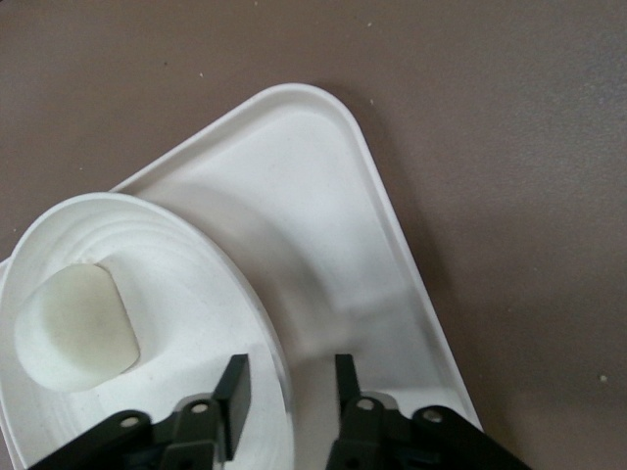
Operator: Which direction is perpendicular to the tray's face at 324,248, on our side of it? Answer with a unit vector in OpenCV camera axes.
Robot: (-0.39, 0.07, -0.92)
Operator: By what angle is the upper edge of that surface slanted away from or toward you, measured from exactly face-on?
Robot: Toward by 6 deg
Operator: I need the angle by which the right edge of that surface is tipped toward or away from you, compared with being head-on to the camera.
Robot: Toward by 21 deg
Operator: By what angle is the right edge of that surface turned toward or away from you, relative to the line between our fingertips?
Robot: Toward by 23 deg
